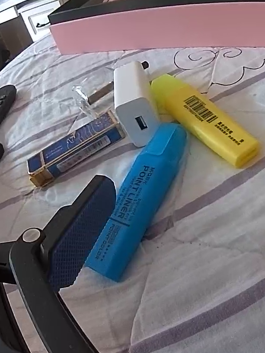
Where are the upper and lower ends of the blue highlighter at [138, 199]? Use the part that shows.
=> [176, 123] and [103, 275]
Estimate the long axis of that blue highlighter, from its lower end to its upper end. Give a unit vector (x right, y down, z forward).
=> [0.44, -0.82, 0.36]
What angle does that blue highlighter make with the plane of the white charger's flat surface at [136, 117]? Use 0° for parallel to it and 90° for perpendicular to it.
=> 58 degrees
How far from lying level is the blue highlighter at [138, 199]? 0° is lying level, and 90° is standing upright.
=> 2 degrees
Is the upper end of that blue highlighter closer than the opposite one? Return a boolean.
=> False
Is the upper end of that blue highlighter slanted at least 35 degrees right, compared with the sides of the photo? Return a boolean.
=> False
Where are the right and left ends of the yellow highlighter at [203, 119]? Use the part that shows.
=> [253, 158] and [153, 79]
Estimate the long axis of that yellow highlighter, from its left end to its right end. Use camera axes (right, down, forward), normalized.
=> [0.45, 0.63, -0.64]
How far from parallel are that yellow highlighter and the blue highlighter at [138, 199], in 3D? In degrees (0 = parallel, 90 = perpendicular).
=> 57 degrees
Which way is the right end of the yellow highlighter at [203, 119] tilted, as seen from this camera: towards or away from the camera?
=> Towards the camera
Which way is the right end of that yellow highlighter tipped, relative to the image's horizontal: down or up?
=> Down
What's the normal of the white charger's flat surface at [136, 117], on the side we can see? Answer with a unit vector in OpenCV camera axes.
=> [0.01, 0.75, -0.66]
